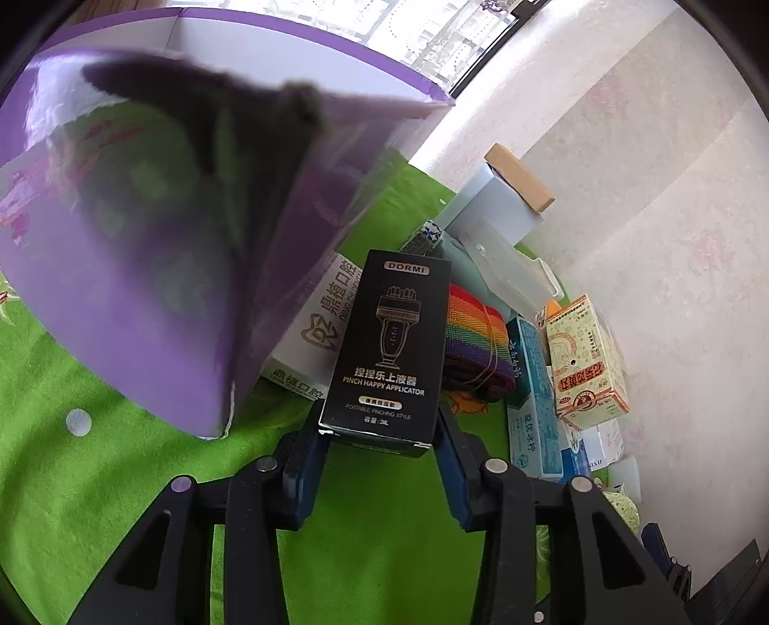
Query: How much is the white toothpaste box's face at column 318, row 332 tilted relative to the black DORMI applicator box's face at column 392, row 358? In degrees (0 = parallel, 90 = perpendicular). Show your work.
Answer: Normal (right, down, forward): x=0.55, y=-0.47, z=-0.69
Other normal: x=0.00, y=-0.57, z=-0.82
Result: 33°
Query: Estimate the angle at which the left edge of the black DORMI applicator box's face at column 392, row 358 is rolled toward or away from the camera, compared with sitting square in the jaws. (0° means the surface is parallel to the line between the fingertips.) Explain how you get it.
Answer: Normal (right, down, forward): x=0.00, y=-0.57, z=-0.82
Line between the fingertips: x=1.00, y=0.01, z=0.03
Result: Away by 2°
